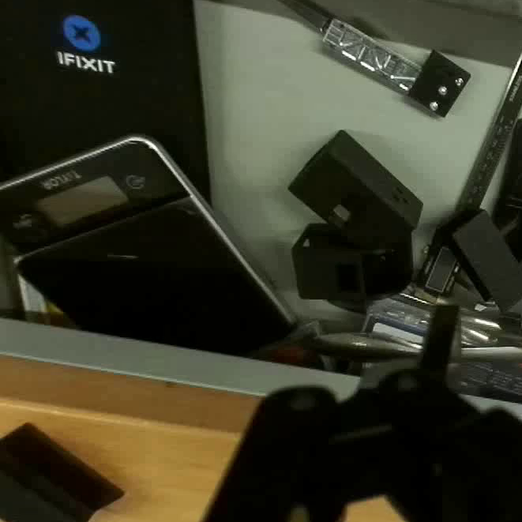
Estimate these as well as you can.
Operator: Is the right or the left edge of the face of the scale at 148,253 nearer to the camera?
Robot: right
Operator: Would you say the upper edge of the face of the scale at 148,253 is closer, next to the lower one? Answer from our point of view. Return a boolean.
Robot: true
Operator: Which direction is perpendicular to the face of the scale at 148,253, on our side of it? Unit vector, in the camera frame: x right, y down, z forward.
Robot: [-0.26, 0.52, -0.81]
